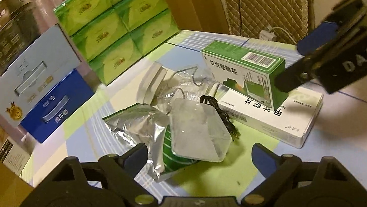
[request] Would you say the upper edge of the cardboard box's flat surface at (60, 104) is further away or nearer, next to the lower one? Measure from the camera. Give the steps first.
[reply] Normal (right, down, forward): x=0.56, y=0.34, z=-0.76
Result: Nearer
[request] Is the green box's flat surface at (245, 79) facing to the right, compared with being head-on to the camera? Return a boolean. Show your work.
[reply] Normal (right, down, forward): x=-0.77, y=0.60, z=-0.22
Result: False
